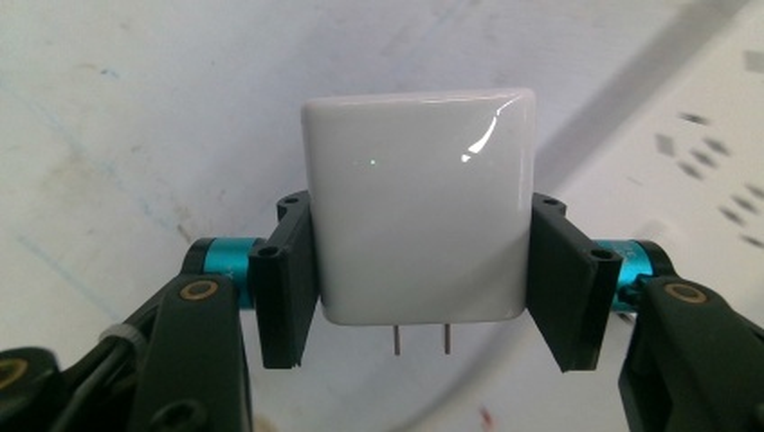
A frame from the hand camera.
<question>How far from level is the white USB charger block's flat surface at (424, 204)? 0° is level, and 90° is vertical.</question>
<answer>9 deg.</answer>
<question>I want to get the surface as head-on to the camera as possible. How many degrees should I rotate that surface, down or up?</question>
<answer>Turn it 15 deg up.</answer>
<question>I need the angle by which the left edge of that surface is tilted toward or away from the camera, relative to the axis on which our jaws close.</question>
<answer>1 deg away.</answer>
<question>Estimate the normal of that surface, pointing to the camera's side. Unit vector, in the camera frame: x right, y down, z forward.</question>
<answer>(-0.02, 0.28, -0.96)</answer>
